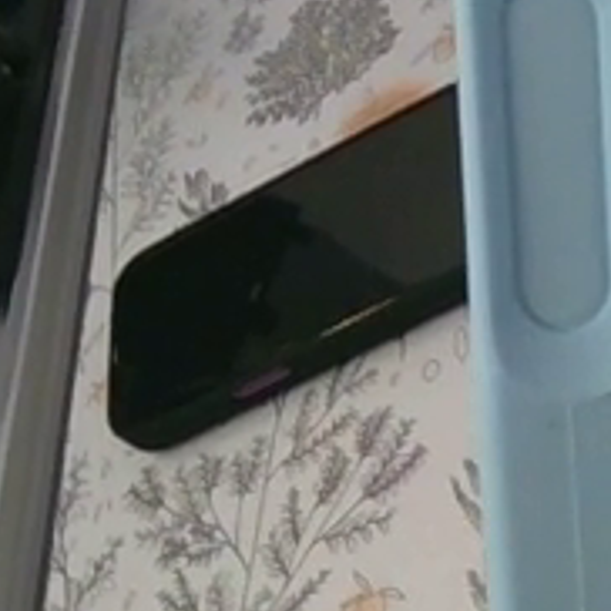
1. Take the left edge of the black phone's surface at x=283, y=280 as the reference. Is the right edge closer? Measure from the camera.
Yes.
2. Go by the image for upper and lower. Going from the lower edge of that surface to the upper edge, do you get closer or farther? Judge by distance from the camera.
Farther.
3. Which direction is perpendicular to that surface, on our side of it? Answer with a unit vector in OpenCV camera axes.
(-0.59, -0.48, -0.65)
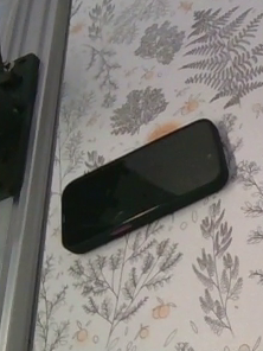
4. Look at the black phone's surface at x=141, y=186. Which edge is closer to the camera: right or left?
Right.
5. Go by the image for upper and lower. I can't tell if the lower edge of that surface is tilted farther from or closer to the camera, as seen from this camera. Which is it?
Closer.
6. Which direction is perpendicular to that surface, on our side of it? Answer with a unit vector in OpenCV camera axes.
(-0.55, -0.51, -0.66)
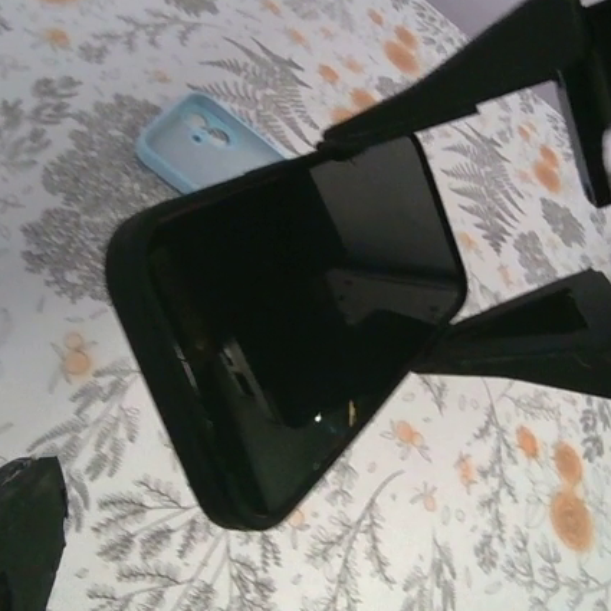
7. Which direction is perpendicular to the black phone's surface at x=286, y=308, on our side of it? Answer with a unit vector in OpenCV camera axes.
(0.77, -0.17, -0.61)
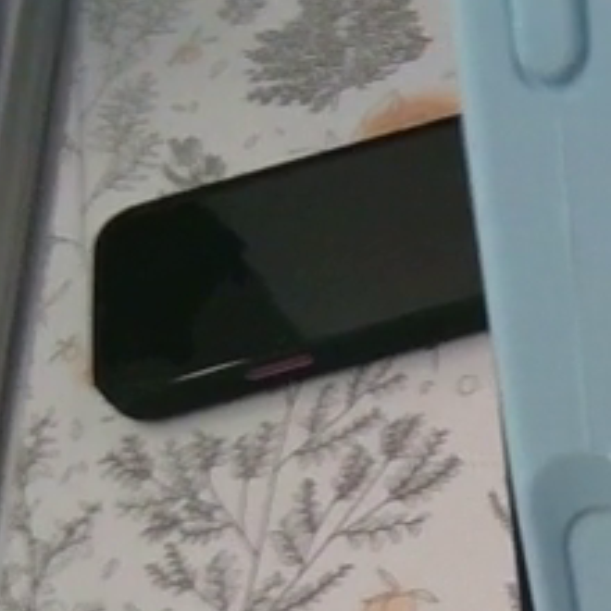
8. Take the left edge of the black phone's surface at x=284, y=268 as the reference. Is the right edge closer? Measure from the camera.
Yes.
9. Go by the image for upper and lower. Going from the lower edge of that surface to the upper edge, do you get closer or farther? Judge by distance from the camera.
Farther.
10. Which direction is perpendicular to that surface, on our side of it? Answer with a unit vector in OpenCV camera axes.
(-0.38, -0.60, -0.70)
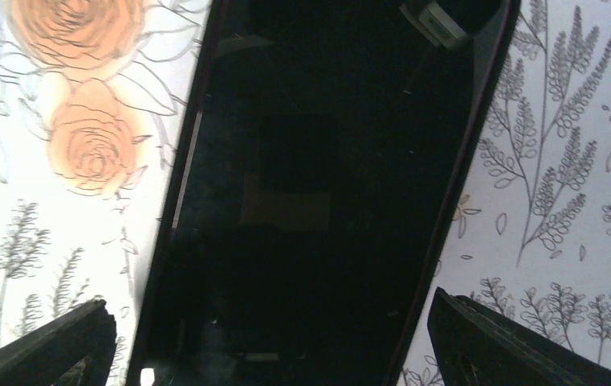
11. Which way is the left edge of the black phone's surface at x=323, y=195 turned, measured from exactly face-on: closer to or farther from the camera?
Closer.
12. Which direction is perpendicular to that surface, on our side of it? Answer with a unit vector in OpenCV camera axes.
(0.09, 0.12, -0.99)
